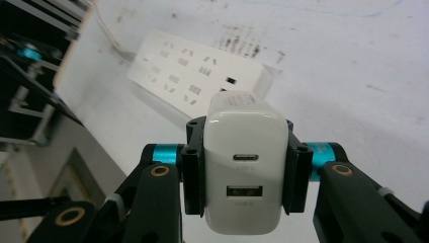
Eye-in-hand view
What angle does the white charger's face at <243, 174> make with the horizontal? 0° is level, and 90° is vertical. 42 degrees
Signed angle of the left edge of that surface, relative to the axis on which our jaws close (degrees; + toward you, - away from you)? -2
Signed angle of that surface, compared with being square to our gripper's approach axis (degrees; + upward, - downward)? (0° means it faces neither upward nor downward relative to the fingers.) 2
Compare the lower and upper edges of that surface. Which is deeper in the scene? The lower edge
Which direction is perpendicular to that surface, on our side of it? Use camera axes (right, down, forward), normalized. x=-0.03, y=0.28, z=-0.96
